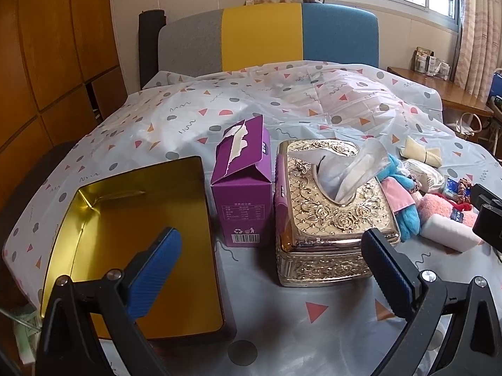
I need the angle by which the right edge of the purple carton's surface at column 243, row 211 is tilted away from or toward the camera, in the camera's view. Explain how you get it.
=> Normal (right, down, forward): (0.05, 0.69, -0.73)
Result: Away by 3°
